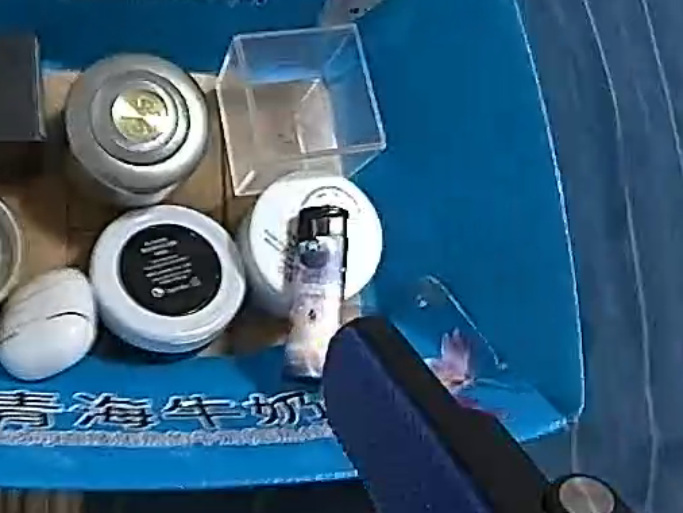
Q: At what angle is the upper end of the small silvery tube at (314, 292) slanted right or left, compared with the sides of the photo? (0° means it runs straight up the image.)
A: 6 degrees right
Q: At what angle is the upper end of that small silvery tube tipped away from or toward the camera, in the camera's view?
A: 16 degrees away from the camera
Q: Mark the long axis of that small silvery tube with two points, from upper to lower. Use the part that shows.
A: (322, 204) and (304, 379)
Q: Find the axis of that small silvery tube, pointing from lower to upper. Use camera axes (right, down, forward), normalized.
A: x=0.06, y=-0.95, z=0.32
